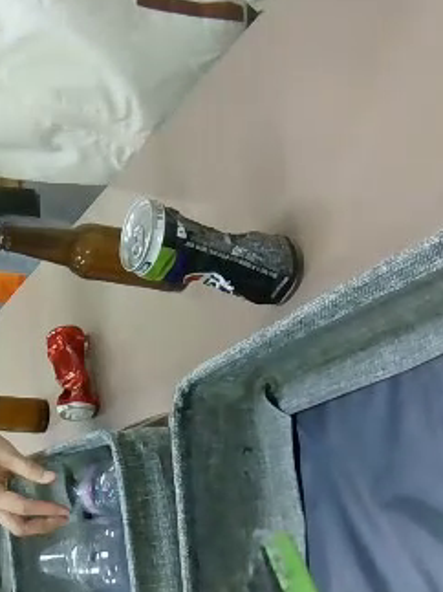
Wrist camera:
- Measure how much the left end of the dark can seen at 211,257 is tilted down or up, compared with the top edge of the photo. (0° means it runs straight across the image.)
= 12° up
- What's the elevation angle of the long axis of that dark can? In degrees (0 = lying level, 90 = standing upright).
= 86°
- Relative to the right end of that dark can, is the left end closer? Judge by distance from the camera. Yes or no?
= yes
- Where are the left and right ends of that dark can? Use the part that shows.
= 120,239 and 301,278
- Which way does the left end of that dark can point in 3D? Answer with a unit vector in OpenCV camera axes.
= (-0.87, -0.16, -0.47)
